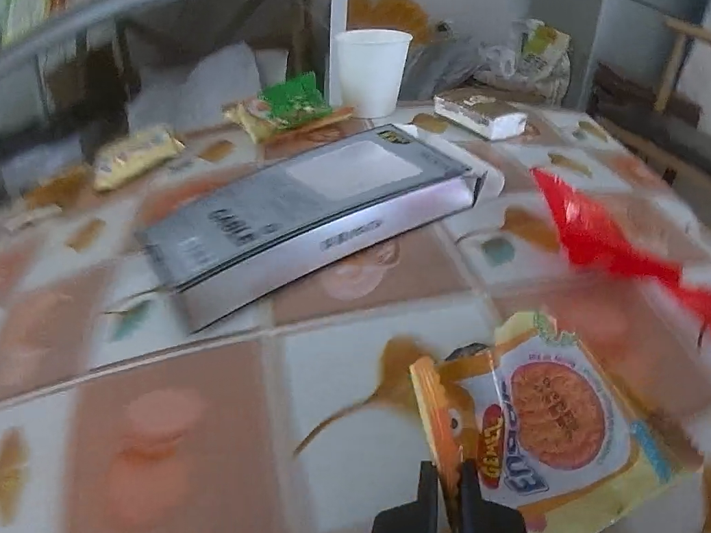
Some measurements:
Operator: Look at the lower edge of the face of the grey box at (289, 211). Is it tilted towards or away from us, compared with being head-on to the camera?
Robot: towards
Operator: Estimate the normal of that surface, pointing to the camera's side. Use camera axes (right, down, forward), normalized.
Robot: x=-0.01, y=-0.78, z=-0.62
